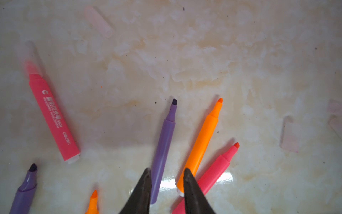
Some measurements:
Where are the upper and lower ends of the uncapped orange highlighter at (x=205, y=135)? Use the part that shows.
(x=221, y=97) and (x=188, y=174)
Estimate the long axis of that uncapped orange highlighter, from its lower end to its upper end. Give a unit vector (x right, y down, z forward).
[0.44, -0.90, 0.09]
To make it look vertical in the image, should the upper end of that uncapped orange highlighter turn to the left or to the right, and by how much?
Turn it 23 degrees left.
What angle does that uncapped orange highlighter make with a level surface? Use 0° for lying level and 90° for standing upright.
1 degree.
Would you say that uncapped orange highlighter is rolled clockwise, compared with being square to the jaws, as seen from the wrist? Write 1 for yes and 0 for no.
1
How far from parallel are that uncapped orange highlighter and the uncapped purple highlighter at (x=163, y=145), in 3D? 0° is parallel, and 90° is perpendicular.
11 degrees.
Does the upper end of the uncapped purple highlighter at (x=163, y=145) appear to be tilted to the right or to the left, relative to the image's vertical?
Right.
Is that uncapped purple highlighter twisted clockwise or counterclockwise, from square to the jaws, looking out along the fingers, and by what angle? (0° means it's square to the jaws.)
17 degrees CW.
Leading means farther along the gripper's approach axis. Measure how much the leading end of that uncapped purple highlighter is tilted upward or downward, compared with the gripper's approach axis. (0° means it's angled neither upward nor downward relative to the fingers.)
60 degrees up.
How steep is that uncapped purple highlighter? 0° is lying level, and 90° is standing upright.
1 degree.
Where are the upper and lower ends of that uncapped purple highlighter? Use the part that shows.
(x=175, y=98) and (x=149, y=203)
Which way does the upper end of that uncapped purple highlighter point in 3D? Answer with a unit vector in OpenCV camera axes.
[0.25, -0.97, 0.07]
